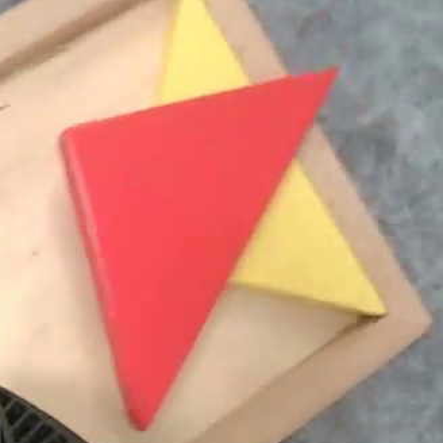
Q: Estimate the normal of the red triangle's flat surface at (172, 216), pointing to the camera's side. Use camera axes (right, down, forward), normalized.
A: (0.48, -0.14, -0.86)
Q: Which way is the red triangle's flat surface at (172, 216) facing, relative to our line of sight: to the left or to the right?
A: Right.
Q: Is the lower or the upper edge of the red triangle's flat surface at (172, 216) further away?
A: Upper.
